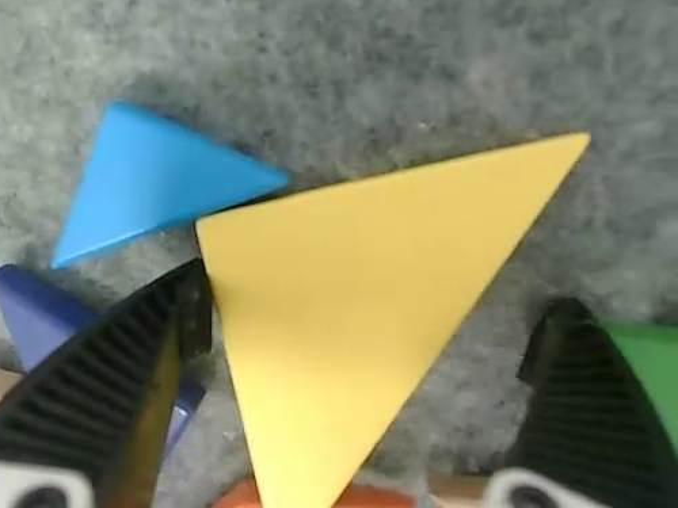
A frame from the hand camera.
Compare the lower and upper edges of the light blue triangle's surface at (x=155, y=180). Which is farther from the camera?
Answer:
the lower edge
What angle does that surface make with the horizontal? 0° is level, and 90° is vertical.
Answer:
2°
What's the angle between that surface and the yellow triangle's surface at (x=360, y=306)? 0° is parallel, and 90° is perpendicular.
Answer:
1°
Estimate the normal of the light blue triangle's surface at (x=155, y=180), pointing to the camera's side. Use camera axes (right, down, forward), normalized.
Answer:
(0.01, 0.29, -0.96)
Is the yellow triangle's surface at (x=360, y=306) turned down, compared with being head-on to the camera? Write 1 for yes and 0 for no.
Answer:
1
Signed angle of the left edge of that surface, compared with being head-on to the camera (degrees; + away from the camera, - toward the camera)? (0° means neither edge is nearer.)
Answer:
-1
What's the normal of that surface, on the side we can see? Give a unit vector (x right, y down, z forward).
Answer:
(-0.01, 0.29, -0.96)
